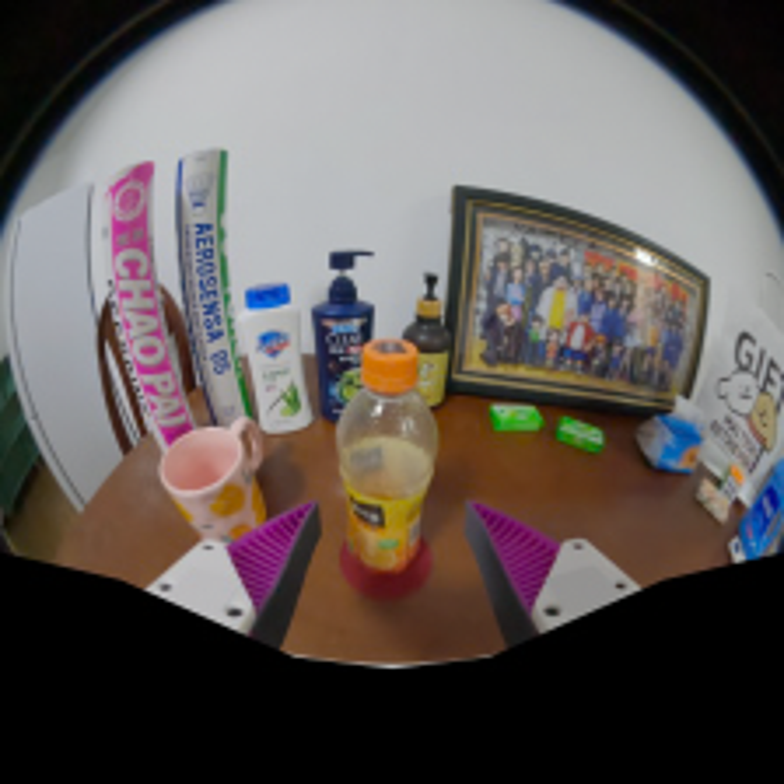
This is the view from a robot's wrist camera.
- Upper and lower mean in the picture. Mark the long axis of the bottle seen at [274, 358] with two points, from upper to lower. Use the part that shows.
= [266, 284] and [287, 431]
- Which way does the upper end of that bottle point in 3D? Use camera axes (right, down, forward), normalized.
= [0.04, -0.85, -0.52]
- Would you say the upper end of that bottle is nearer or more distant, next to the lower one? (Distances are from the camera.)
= nearer
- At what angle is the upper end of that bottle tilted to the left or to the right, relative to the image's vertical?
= 8 degrees left
